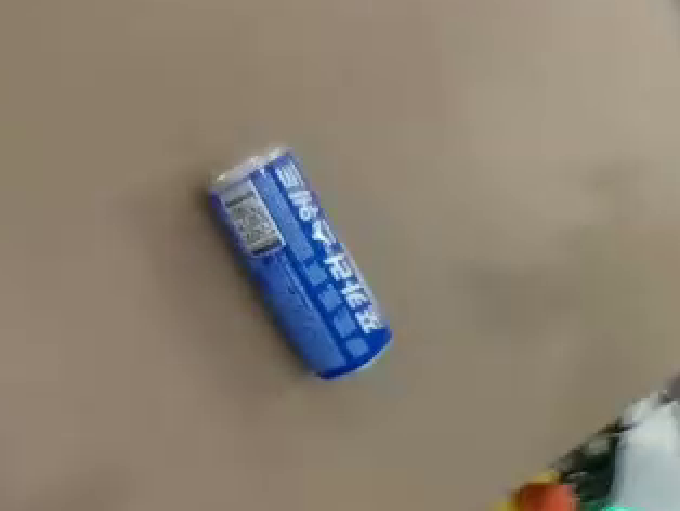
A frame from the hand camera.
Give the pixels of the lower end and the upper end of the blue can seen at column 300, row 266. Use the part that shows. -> column 357, row 371 and column 243, row 162
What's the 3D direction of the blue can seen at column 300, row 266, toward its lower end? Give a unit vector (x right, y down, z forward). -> (0.46, 0.87, 0.16)
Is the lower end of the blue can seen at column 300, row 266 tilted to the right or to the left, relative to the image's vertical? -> Right
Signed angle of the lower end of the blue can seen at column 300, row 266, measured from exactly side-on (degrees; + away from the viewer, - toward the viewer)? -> 9
